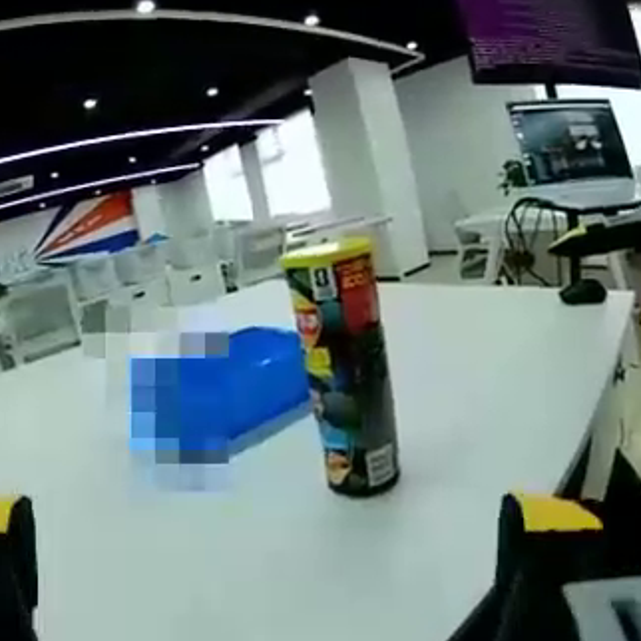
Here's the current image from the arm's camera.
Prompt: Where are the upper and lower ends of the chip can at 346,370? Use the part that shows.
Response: 316,246 and 372,494

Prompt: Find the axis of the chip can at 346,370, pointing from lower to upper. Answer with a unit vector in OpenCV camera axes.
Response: [-0.23, -0.94, -0.25]

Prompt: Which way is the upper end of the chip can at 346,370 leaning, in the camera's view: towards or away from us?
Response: towards

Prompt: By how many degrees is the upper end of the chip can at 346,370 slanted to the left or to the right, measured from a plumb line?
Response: 3 deg left

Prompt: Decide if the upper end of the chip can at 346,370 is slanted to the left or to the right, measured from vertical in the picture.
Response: left

